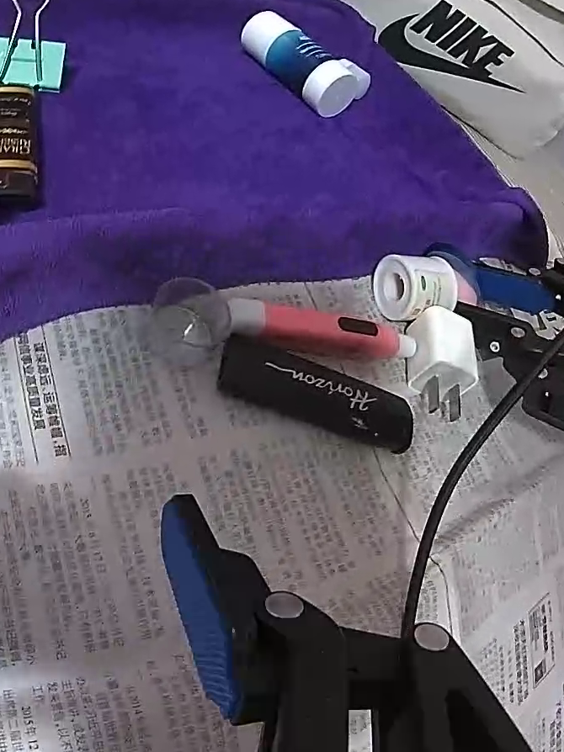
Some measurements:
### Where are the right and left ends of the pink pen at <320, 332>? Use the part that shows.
<415, 352> and <224, 314>

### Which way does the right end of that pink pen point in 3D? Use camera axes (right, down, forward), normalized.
[0.89, 0.13, 0.44]

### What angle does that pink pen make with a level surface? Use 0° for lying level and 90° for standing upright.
1 deg

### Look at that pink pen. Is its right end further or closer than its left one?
further

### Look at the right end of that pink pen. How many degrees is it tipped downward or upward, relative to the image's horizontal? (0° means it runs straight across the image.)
downward by 11 deg

